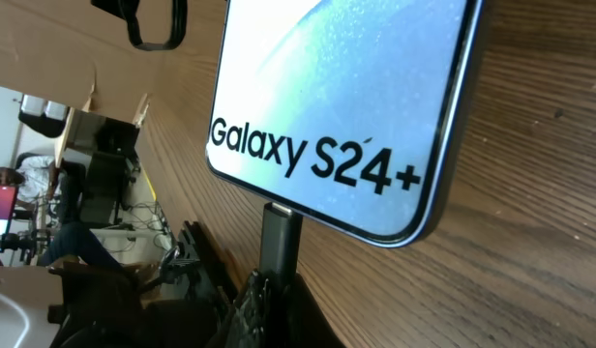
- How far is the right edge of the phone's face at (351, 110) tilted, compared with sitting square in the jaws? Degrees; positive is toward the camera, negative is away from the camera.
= 44
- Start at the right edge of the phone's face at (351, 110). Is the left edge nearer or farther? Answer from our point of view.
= Farther
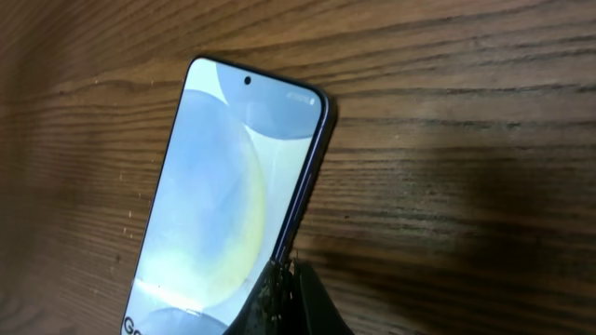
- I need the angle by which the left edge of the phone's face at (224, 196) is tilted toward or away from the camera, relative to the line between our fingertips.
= 27° away from the camera
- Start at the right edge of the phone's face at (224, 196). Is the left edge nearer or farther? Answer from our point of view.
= Farther
